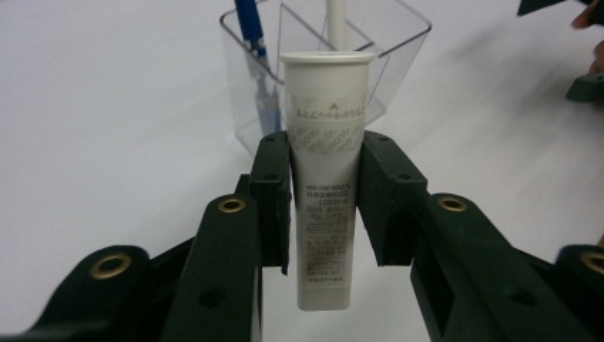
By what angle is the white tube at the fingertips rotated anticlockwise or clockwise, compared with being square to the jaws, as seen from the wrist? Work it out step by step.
Ends: lower [326, 310]; upper [323, 51]
Axis, upper to lower (right, down, forward): [0.04, 0.94, 0.34]
Fingers: [0.00, -0.30, 0.95]
Result: Anticlockwise by 2 deg.
